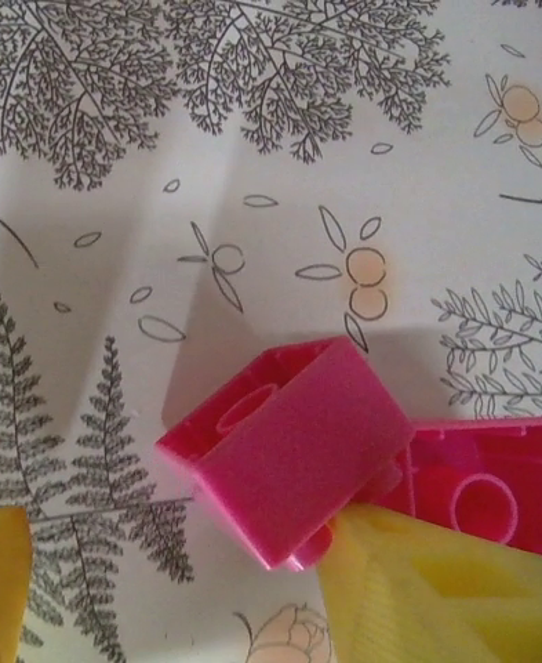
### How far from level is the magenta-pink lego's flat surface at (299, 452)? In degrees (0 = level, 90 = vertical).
3°

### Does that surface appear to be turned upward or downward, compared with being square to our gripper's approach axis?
Up

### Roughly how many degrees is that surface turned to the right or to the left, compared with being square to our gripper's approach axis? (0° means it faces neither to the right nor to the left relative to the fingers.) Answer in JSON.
{"direction": "right", "degrees": 9}

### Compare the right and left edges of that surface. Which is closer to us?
The left edge

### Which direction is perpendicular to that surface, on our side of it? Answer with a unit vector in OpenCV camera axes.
(0.31, -0.18, -0.93)

